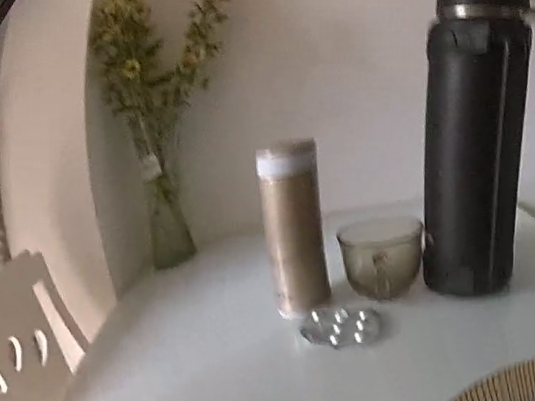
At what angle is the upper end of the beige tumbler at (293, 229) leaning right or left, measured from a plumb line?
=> 0°
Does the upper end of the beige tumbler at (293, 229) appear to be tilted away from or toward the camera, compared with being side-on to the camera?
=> toward the camera
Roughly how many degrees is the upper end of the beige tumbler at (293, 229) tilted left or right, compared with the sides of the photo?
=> left by 7°
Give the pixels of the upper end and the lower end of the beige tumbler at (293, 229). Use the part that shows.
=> (285, 142) and (307, 316)
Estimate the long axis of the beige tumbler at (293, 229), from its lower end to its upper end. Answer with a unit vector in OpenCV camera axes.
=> x=-0.17, y=-0.96, z=-0.21
